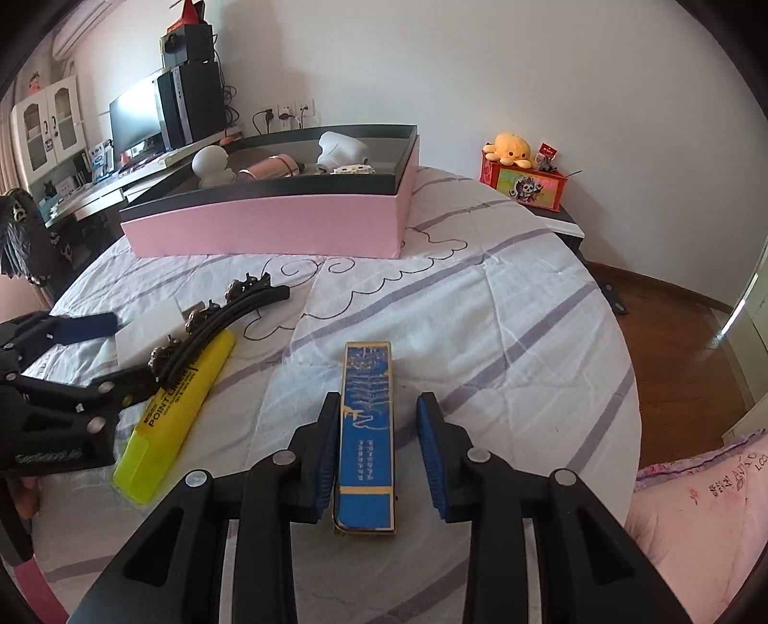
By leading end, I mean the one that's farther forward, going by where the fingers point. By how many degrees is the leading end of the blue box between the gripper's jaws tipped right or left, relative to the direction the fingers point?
1° left
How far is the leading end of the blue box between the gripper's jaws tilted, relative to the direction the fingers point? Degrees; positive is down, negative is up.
-28
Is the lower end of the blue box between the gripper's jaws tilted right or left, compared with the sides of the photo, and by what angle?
1° left
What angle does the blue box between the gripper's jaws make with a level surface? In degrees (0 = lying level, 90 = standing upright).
3°
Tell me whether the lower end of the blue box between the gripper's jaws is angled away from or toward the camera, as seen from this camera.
toward
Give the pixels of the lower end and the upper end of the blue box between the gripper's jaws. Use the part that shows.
(364, 533) and (367, 341)
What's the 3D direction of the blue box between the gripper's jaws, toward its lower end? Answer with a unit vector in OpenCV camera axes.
[0.03, 0.64, -0.76]
